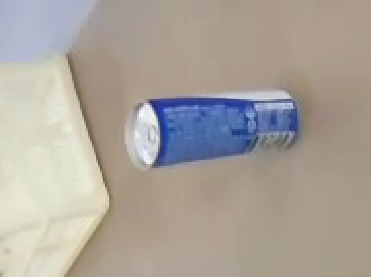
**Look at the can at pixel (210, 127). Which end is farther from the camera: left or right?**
The right end

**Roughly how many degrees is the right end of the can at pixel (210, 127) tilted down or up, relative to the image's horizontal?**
Up by 8°

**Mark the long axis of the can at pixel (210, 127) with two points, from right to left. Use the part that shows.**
(296, 116) and (125, 141)

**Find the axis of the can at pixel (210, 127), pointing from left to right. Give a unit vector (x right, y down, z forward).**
(0.88, -0.12, 0.46)

